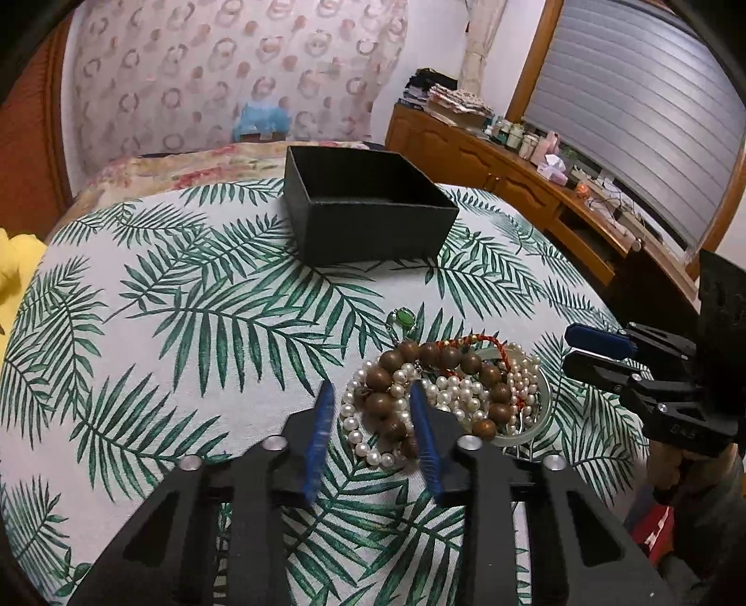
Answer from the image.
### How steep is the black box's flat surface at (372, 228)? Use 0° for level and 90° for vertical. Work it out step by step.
Normal (right, down, forward): (0.35, 0.75, -0.56)
Up: (0.23, -0.66, -0.71)
Result: 89 degrees

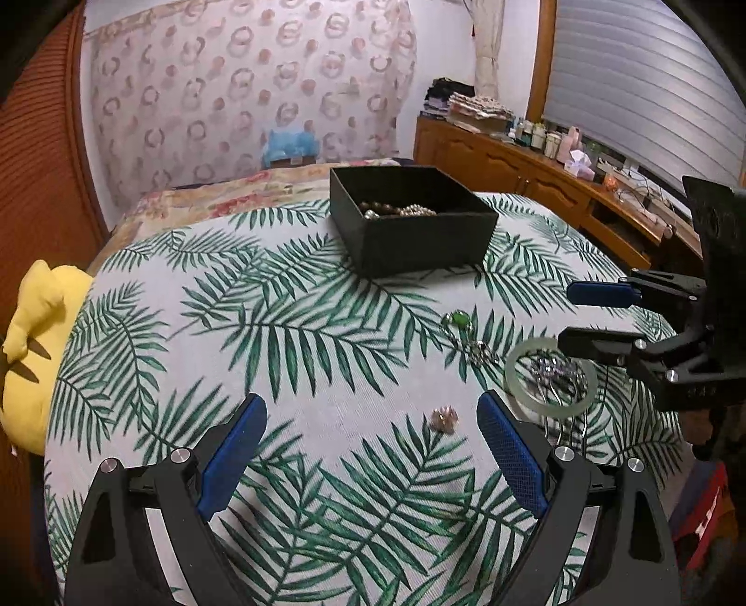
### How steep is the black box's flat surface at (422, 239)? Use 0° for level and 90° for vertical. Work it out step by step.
Normal (right, down, forward): (0.31, 0.69, -0.65)
Up: (0.08, -0.71, -0.70)
Result: 89 degrees

